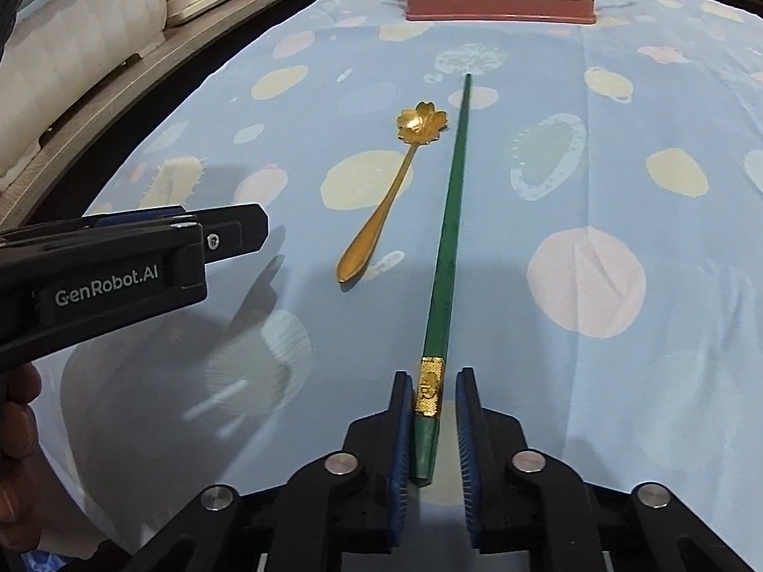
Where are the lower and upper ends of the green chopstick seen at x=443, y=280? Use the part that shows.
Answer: x=417, y=485 and x=468, y=74
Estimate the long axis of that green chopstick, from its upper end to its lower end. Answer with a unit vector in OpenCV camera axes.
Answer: [-0.19, 0.81, -0.56]
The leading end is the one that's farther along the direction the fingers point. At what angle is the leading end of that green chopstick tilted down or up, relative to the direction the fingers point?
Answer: Up by 39°.
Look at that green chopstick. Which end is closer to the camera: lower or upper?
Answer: The lower end.
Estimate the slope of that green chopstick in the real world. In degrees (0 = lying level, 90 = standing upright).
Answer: 2°.
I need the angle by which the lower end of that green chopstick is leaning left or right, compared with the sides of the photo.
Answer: Left by 7°.
